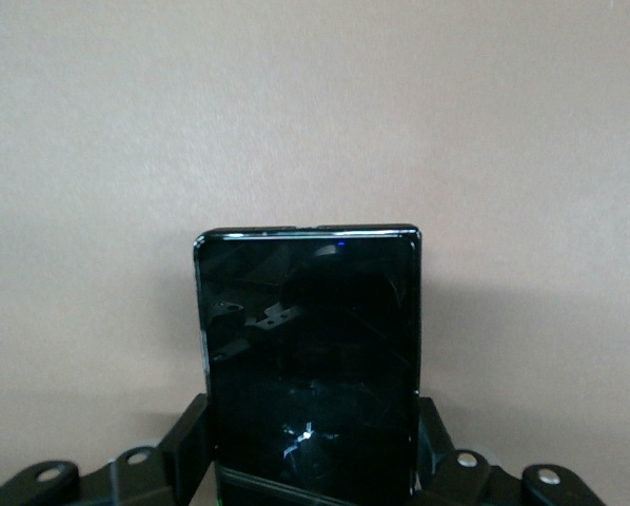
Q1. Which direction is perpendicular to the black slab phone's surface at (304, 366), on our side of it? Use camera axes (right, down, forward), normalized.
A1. [-0.11, 0.14, -0.99]

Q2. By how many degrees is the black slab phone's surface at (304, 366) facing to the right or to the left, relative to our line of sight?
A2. Left by 8°.

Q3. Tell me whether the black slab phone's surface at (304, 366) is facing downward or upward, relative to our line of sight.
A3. Down.

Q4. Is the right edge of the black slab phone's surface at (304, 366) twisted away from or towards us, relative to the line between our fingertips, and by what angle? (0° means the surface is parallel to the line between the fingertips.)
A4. Towards by 3°.

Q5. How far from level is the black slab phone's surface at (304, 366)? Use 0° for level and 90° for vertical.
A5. 8°.

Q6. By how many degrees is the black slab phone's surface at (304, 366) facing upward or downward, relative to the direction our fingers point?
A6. Down by 3°.

